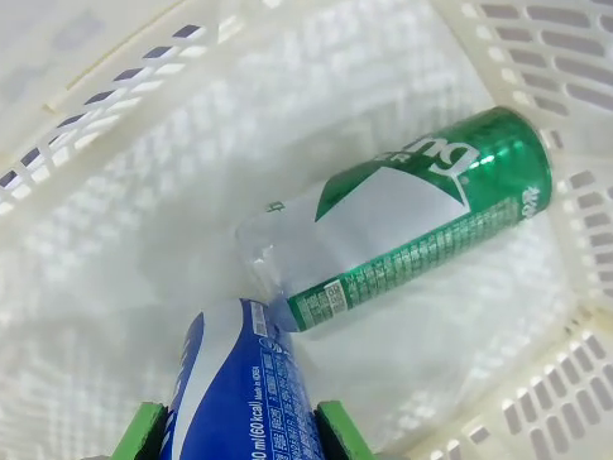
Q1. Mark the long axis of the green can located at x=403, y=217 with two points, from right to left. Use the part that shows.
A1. x=542, y=145 and x=261, y=289

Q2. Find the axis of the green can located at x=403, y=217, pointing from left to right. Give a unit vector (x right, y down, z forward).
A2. (0.89, -0.45, 0.10)

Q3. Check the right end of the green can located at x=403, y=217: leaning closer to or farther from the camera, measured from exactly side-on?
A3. farther from the camera

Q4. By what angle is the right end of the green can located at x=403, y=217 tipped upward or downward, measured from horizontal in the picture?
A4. upward by 27°

